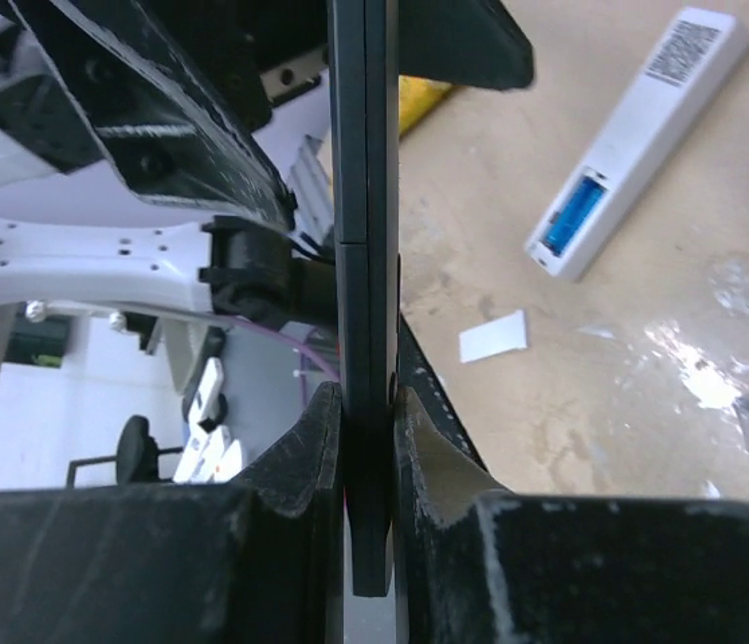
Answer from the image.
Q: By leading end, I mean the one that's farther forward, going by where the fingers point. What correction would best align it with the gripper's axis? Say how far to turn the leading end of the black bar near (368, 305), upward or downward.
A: Turn it 59 degrees down
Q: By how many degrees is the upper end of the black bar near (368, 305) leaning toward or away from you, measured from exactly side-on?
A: 22 degrees toward
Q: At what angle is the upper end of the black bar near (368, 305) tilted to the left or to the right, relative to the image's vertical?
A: 0 degrees
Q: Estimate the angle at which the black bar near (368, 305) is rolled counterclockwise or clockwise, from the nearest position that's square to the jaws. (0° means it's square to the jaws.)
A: 0 degrees
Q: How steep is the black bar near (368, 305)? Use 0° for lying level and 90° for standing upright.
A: 20 degrees
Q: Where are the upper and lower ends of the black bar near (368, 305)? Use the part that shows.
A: (367, 0) and (369, 595)
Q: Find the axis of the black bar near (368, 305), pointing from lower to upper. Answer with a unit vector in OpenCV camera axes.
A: x=0.00, y=-0.95, z=-0.31
